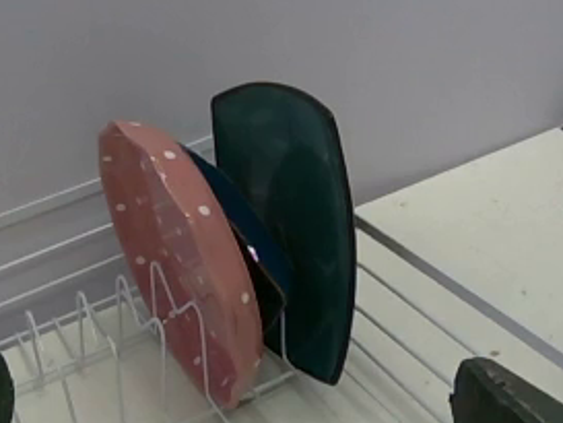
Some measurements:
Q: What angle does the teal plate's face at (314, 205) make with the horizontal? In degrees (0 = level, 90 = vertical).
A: 81°.
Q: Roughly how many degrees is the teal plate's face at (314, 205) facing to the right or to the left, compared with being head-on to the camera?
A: 63° left.
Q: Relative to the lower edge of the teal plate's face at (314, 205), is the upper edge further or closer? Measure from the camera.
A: Closer.
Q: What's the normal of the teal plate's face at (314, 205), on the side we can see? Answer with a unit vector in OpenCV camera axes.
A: x=-0.90, y=0.16, z=-0.41
